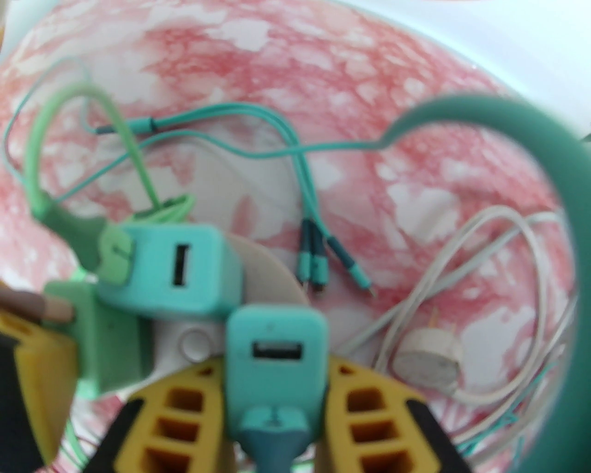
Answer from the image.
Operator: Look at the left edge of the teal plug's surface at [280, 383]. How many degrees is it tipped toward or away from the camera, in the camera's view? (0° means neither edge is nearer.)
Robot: 0 degrees
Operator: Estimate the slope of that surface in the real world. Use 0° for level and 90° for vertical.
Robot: 3 degrees
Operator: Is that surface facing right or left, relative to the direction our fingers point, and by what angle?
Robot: 1 degree left
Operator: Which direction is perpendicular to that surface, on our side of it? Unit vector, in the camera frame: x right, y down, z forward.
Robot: (0.04, -0.22, -0.98)
